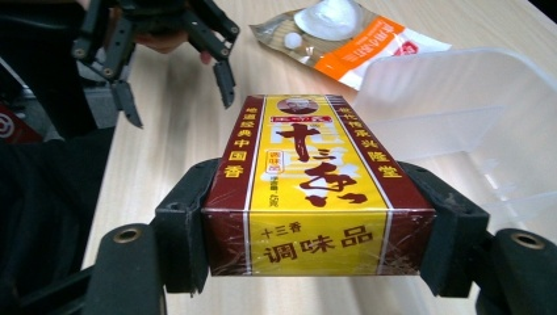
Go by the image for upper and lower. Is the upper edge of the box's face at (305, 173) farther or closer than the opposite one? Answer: Farther
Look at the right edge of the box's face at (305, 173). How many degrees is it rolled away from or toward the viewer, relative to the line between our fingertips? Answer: 0 deg
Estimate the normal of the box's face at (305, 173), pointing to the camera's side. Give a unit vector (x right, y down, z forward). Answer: (0.00, -0.88, -0.48)
